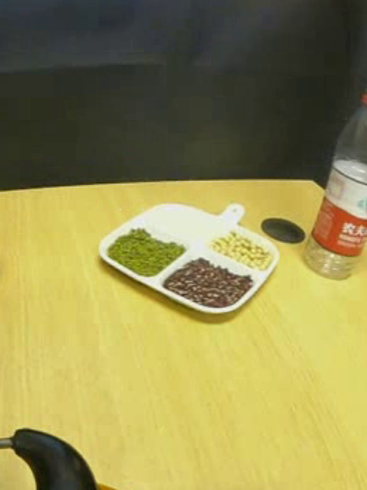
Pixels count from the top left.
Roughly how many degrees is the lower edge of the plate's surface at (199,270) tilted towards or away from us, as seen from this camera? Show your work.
Normal (right, down, forward): [0.12, -0.81, -0.58]
Result: 51 deg towards
